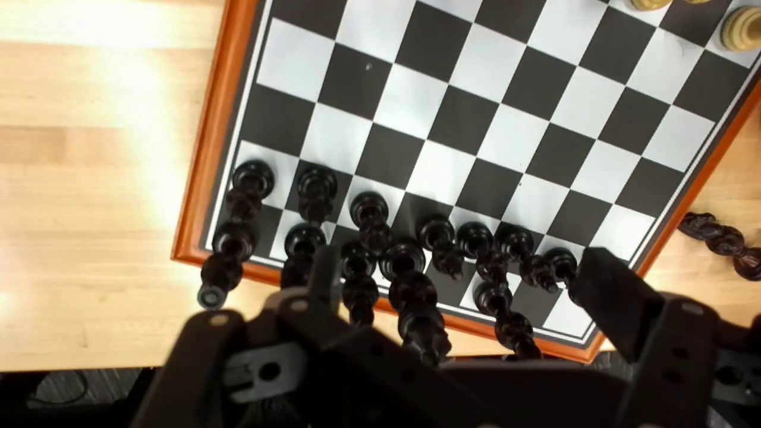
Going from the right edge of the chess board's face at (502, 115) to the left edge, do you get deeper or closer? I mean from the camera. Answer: closer
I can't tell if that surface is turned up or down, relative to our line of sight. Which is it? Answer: down
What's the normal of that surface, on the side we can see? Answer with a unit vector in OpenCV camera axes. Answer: (0.10, 0.39, -0.92)
